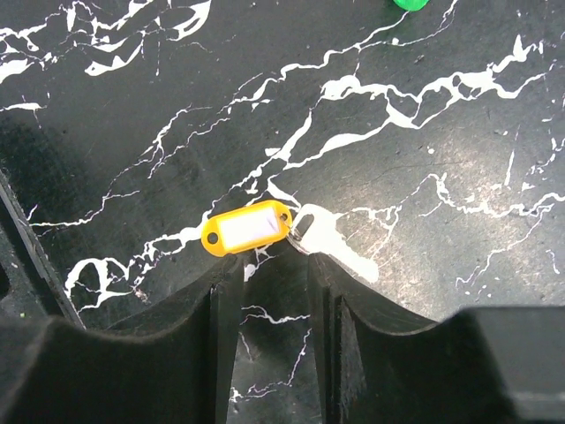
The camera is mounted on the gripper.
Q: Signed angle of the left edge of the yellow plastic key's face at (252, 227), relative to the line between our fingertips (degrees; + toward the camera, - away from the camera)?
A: -2
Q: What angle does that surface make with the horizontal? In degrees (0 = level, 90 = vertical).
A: 3°
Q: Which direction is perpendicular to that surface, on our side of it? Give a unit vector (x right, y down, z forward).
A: x=-0.01, y=-0.03, z=-1.00
